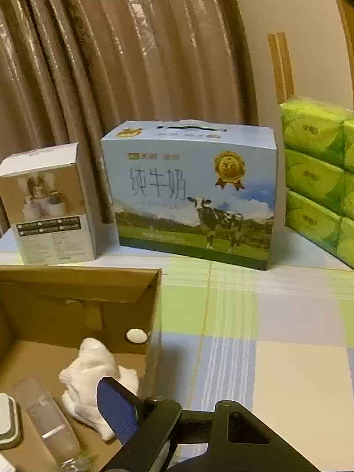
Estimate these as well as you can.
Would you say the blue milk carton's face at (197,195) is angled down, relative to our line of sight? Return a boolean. true
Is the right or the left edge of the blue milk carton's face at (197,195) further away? left
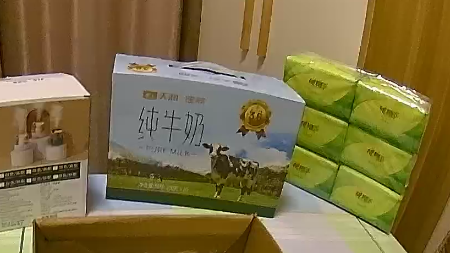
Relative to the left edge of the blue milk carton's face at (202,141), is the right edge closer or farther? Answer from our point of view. farther
